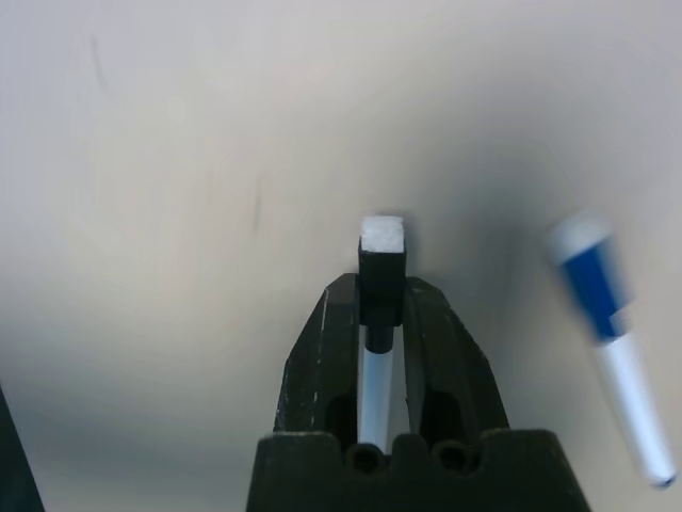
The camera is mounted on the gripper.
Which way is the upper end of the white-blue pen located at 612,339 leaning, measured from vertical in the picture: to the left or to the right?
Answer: Left.
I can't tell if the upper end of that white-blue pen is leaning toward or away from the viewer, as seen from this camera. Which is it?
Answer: Toward.
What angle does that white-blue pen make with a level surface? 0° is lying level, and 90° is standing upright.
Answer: 0 deg.
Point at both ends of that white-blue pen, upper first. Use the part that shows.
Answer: 573,216 and 662,487
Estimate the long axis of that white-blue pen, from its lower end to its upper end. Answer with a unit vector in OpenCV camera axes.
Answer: [-0.45, -0.84, -0.31]
